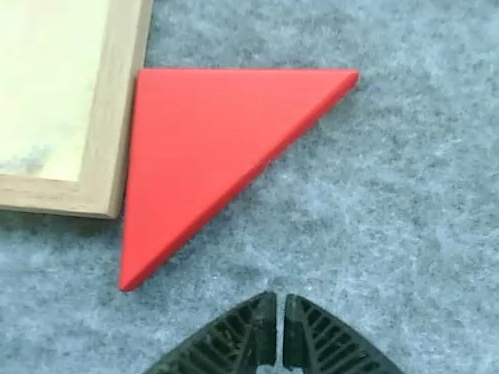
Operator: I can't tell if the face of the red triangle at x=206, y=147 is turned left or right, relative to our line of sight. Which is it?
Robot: left
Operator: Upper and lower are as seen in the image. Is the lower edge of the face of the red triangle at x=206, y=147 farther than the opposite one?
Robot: no
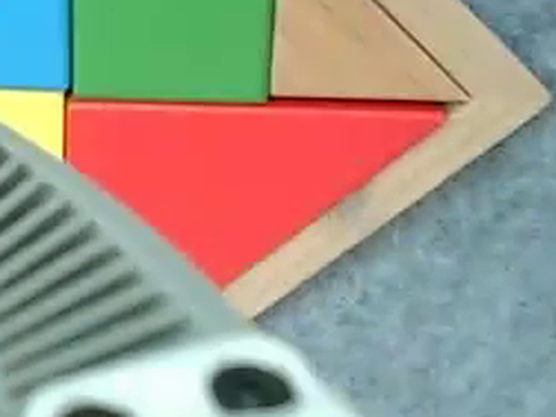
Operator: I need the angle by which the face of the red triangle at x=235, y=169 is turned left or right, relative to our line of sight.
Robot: right by 9 degrees
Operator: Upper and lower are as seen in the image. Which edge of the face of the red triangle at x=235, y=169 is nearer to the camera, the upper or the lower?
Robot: upper
